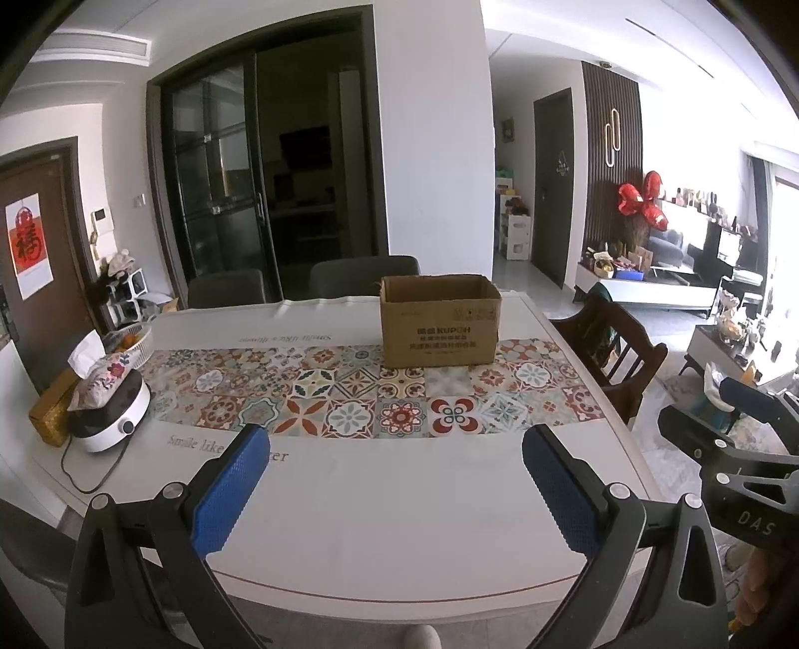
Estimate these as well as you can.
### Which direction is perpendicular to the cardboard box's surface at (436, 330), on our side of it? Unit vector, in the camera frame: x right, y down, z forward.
(0.00, 0.47, -0.88)

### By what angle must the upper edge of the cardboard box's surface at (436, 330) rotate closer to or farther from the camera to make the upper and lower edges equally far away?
Turn it farther from the camera by 30°

